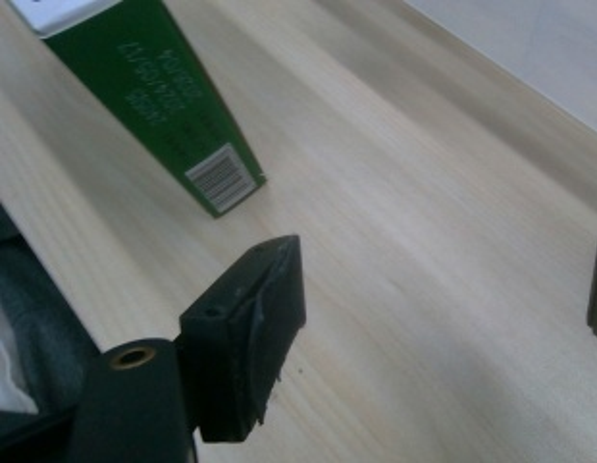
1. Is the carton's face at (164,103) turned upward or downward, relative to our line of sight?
Down.
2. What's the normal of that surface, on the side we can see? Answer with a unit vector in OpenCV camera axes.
[0.59, 0.67, -0.45]
